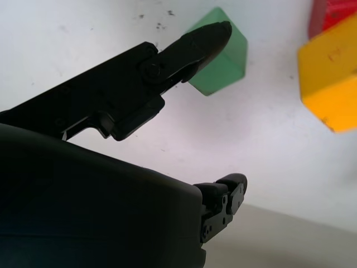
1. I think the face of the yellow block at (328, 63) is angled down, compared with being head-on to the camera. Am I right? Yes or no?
No
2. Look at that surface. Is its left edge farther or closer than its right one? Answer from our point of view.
Farther
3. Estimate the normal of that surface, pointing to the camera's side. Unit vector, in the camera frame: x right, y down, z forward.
x=-0.81, y=-0.41, z=-0.42
